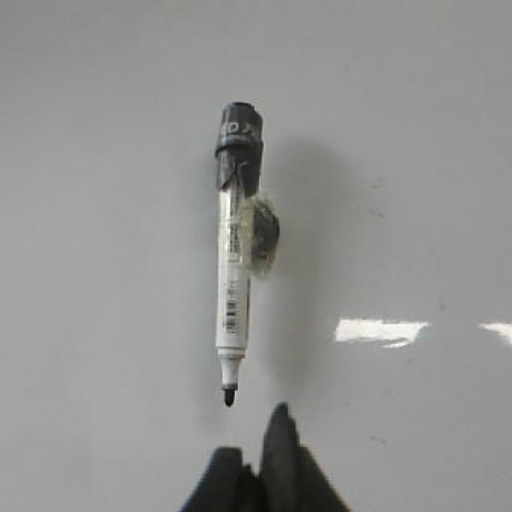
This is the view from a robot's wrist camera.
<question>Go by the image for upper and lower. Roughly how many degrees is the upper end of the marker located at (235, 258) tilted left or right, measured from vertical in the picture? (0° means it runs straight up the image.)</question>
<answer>right by 2 degrees</answer>
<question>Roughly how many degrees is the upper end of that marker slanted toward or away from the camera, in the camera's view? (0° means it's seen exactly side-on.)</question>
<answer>toward by 5 degrees</answer>
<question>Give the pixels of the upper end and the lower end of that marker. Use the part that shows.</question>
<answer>(241, 103) and (229, 406)</answer>
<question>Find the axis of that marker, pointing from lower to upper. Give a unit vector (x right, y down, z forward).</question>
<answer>x=0.04, y=-1.00, z=-0.08</answer>
